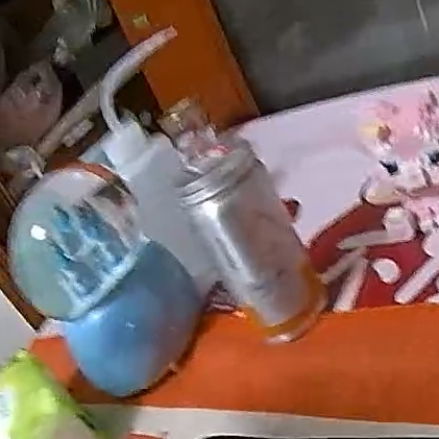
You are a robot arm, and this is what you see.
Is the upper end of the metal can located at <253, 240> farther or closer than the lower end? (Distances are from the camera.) Closer.
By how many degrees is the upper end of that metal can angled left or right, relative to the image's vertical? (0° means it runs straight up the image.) 27 degrees left.
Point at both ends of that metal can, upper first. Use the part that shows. <208, 147> and <304, 332>
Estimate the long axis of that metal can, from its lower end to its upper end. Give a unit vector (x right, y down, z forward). x=-0.49, y=-0.82, z=-0.28
